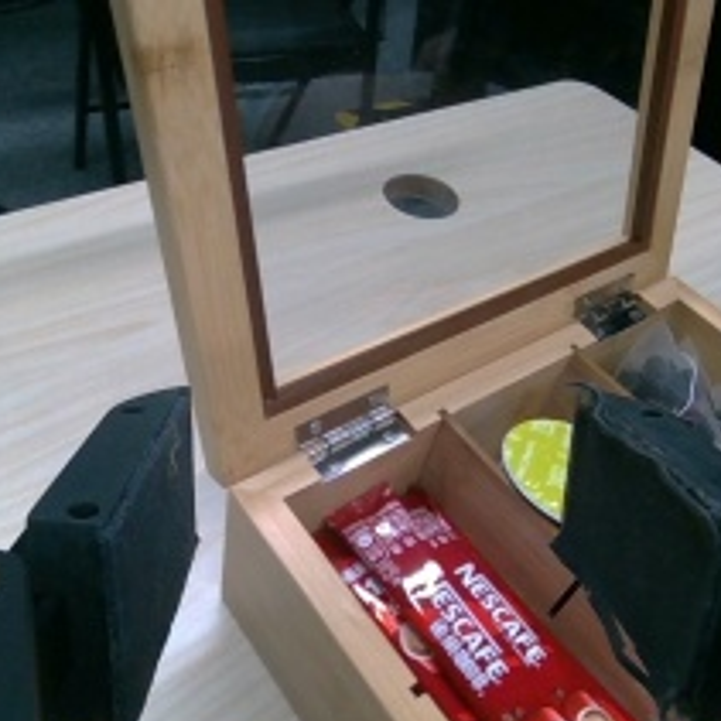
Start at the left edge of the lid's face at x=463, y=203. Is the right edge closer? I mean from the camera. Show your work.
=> Normal (right, down, forward): x=0.60, y=0.23, z=-0.76
Result: no
